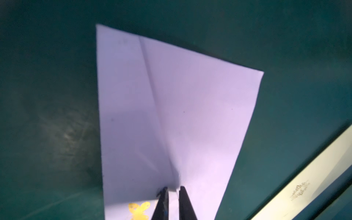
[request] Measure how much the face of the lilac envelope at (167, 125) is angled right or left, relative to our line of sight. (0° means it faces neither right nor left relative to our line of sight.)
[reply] Right by 15 deg.
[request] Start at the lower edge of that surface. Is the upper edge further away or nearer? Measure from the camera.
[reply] Nearer.
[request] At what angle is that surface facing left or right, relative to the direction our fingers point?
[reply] Right by 17 deg.
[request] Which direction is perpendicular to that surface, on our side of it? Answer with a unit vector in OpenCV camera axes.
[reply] [0.30, 0.29, -0.91]
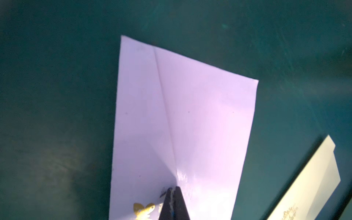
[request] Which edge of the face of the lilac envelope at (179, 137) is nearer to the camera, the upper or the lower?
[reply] Upper.
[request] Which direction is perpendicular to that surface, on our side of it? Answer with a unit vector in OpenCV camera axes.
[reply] [0.33, 0.16, -0.93]
